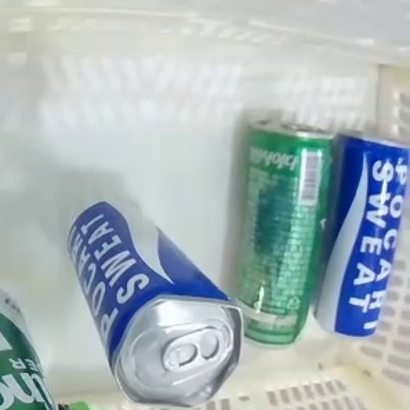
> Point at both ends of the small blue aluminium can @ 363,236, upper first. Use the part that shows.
375,135 and 341,334
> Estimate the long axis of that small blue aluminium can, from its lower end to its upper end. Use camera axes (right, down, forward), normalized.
x=0.10, y=-0.97, z=-0.21
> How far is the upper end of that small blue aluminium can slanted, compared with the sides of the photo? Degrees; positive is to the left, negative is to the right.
-10
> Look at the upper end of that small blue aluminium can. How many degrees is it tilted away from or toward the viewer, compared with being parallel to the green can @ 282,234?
away by 2 degrees
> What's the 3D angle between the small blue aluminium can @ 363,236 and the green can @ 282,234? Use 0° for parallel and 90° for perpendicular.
3 degrees
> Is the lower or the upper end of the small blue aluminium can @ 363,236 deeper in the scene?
lower
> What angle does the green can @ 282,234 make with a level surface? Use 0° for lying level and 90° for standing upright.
0 degrees
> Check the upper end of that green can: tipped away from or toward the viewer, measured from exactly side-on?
toward
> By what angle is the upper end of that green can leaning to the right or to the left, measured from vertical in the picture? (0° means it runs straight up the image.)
right by 6 degrees
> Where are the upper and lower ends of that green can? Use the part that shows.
289,123 and 265,344
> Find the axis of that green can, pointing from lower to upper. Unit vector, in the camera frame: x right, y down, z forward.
x=0.06, y=-0.97, z=-0.24
